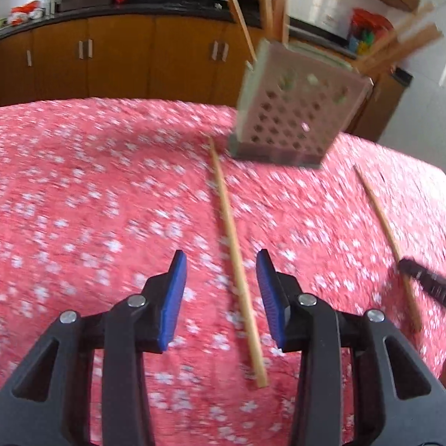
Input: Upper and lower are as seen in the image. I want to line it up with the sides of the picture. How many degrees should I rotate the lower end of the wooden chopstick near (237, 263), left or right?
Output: turn it left by 12°
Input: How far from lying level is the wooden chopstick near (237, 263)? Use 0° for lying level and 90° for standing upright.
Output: 0°
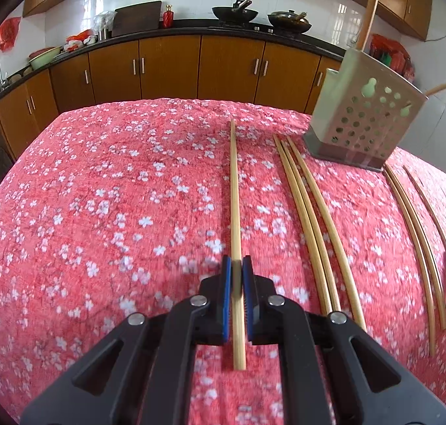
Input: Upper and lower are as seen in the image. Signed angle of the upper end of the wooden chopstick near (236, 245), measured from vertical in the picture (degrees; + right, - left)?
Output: -2
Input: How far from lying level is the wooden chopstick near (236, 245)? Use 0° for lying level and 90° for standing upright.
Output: 1°
